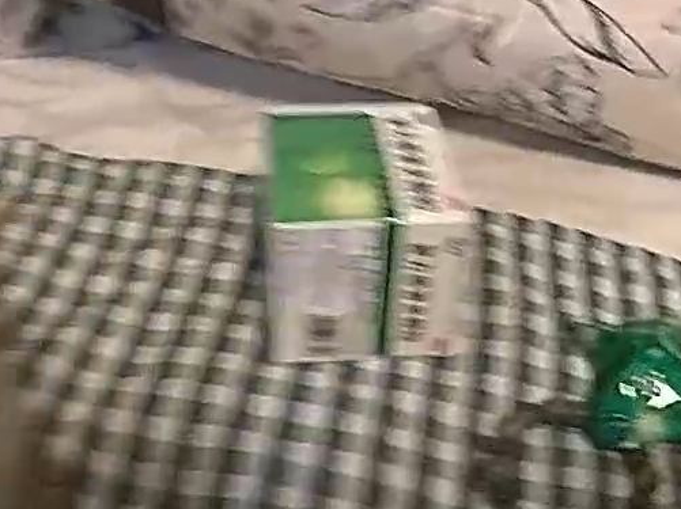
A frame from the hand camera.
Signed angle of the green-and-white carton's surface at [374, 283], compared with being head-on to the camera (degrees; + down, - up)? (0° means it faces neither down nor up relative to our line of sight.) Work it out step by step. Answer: Normal (right, down, forward): x=0.10, y=0.63, z=-0.77
Result: 41
